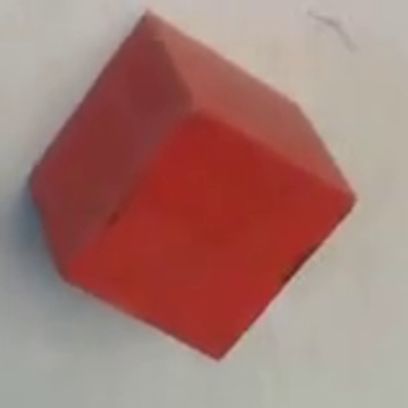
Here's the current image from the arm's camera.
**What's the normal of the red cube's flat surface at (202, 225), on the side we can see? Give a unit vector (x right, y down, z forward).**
(0.23, 0.48, -0.85)

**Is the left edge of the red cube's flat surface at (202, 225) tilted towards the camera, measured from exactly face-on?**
Yep.

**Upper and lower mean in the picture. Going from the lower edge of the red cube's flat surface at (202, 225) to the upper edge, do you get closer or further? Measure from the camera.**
Closer.

